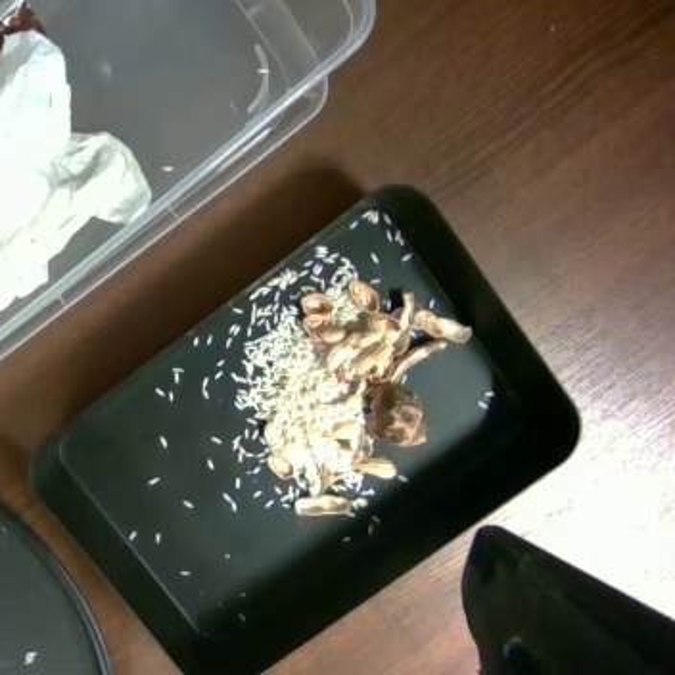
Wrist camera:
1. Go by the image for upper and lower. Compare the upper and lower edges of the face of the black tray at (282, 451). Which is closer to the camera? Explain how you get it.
Normal (right, down, forward): x=0.22, y=0.11, z=-0.97
Result: the upper edge
